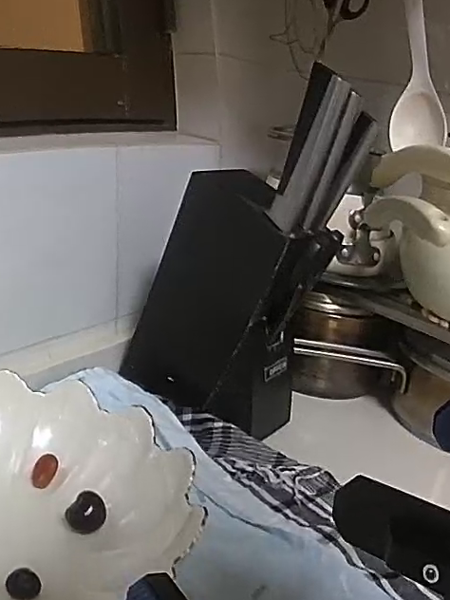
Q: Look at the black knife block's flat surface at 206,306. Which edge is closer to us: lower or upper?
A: the upper edge
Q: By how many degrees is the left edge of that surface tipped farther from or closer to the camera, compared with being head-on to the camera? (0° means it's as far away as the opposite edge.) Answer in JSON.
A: {"direction": "farther", "degrees": 37}
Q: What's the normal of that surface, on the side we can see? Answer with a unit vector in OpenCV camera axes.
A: x=-0.56, y=0.20, z=-0.80
